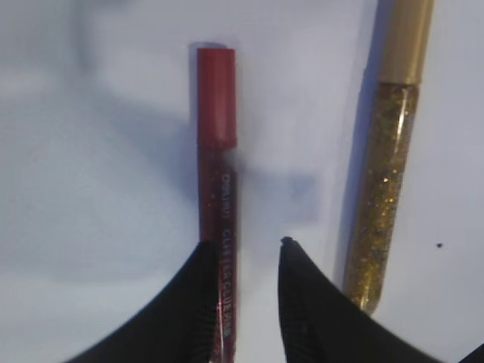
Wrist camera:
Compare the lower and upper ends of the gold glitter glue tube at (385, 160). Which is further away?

the lower end

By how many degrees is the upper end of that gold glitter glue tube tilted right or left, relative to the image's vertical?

10° right

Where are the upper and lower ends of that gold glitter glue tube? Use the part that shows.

(412, 0) and (360, 311)

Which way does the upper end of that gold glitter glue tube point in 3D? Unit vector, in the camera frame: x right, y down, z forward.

x=0.06, y=-0.95, z=-0.30

